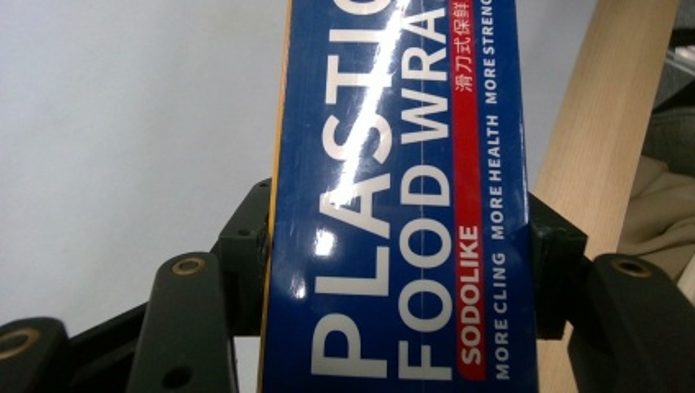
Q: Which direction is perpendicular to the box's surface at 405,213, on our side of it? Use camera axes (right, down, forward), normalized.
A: [-0.04, -0.23, -0.97]
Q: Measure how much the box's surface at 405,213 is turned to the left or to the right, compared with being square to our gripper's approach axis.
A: 2 degrees left
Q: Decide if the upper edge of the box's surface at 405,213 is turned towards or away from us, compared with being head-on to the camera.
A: away
